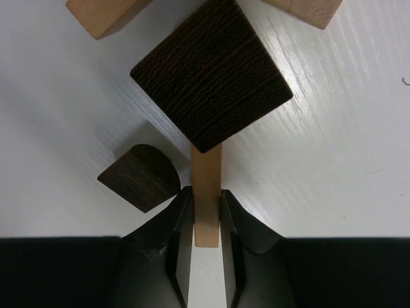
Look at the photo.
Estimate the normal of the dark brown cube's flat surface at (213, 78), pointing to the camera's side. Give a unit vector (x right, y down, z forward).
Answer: x=-0.06, y=0.54, z=-0.84
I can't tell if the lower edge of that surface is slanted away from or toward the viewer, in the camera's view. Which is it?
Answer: away
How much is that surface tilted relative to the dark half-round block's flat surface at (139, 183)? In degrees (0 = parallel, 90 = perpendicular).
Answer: 1 degree
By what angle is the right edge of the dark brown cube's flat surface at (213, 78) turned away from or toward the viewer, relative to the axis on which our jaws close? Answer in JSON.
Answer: {"direction": "toward", "degrees": 3}
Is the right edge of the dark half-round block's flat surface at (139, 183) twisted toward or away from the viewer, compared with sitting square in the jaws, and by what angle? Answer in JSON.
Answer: {"direction": "toward", "degrees": 2}
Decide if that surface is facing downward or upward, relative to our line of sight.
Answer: down
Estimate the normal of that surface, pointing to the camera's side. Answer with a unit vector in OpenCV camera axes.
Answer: x=-0.04, y=0.54, z=-0.84
